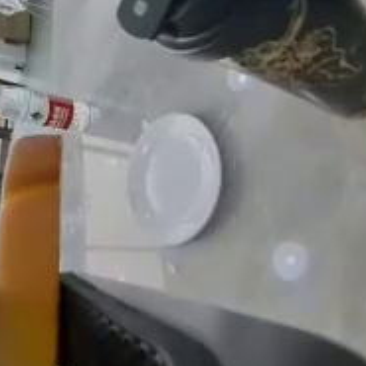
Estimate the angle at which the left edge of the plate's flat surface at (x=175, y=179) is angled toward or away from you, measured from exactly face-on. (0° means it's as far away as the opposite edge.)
46° away

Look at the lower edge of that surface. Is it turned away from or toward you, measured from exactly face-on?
toward

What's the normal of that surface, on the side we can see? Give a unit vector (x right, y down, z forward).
(-0.70, -0.10, -0.71)

